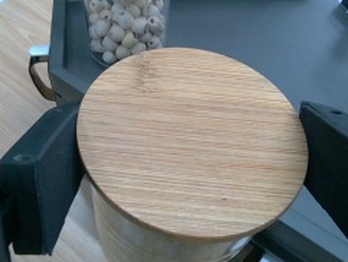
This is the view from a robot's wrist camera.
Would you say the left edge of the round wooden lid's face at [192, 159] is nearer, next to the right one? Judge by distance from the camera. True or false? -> true
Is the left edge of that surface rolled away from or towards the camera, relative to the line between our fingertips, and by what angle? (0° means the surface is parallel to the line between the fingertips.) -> 3 degrees towards the camera
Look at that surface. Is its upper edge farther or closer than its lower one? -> farther
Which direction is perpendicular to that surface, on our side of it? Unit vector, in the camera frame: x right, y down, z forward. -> x=0.09, y=-0.57, z=-0.82
